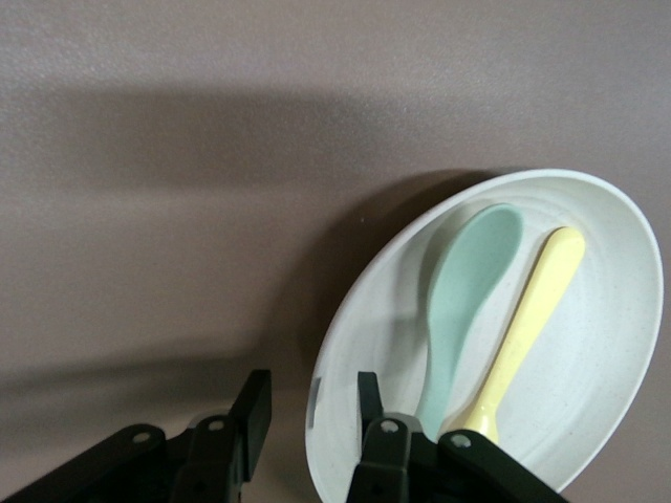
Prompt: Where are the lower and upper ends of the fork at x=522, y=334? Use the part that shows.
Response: x=468, y=437 and x=577, y=229

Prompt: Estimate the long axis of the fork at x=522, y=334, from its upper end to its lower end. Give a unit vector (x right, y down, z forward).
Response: [-0.39, 0.91, 0.15]

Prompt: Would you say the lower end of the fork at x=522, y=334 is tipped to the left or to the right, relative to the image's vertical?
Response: Left

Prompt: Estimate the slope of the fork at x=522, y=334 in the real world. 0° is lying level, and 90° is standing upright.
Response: 1°

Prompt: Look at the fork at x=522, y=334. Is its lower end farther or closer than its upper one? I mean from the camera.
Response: Farther

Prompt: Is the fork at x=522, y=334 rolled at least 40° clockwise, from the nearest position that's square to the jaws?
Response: No

